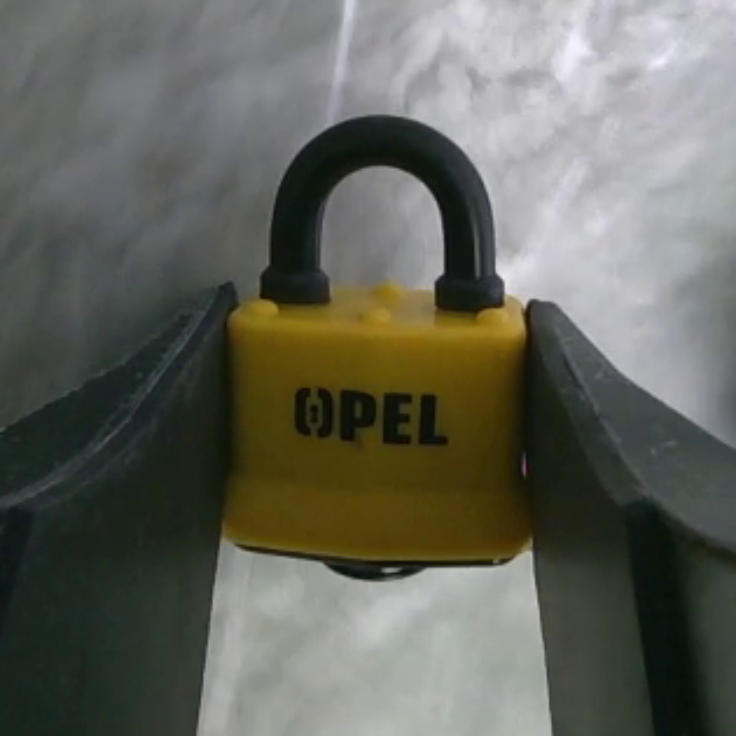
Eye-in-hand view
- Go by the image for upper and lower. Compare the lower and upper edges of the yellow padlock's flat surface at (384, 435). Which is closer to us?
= The upper edge.
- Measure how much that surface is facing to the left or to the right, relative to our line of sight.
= To the left by 1°.
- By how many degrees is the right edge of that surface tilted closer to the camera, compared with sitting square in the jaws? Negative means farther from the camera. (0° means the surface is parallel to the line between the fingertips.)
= -2
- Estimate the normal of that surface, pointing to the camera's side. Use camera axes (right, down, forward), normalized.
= [-0.03, 0.18, -0.98]
